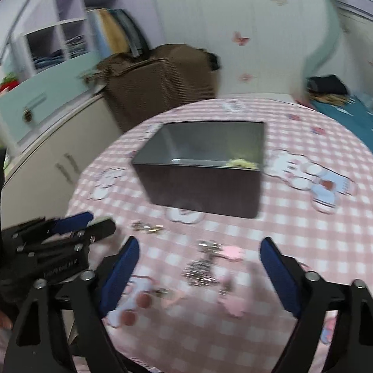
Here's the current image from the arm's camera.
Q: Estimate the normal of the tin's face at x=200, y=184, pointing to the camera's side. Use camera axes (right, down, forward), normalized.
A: (-0.36, 0.70, -0.61)
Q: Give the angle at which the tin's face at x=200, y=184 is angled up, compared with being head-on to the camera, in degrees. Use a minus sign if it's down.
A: -47
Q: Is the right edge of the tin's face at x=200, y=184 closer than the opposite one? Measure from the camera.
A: Yep.
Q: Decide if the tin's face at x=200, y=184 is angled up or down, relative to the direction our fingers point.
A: Down.
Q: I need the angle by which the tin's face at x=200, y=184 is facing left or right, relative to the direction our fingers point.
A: 22 degrees left.
